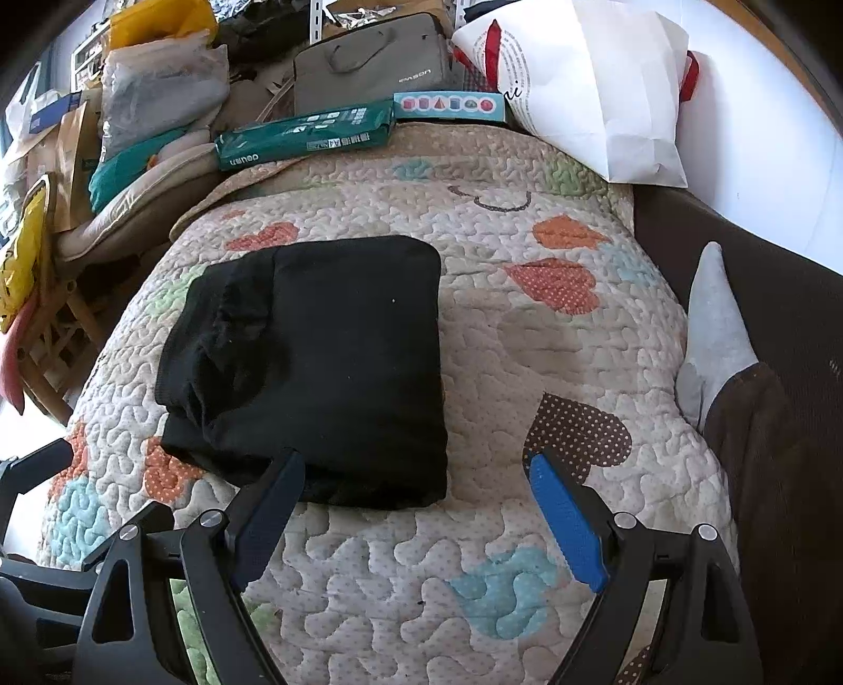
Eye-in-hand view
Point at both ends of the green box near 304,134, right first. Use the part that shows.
394,123 and 217,156
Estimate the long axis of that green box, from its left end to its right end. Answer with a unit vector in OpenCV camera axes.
[1.00, -0.01, -0.01]
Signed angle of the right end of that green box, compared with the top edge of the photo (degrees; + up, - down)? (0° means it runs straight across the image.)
10
